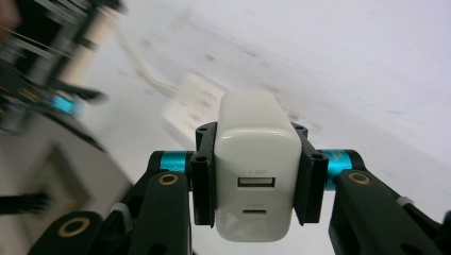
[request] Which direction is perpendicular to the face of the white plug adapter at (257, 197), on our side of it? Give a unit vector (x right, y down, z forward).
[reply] [-0.03, 0.34, -0.94]
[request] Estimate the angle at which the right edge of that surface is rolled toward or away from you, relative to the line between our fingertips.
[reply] toward by 2°
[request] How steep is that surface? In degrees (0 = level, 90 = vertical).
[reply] 40°
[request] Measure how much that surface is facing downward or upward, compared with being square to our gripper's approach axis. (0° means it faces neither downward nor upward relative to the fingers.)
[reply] down by 3°
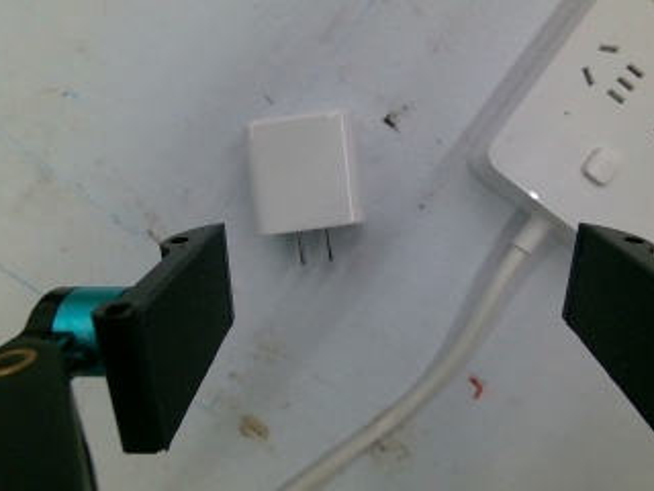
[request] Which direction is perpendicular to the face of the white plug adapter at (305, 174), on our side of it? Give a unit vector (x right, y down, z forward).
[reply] [-0.03, 0.05, -1.00]
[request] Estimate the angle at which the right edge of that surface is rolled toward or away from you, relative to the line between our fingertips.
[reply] away by 3°
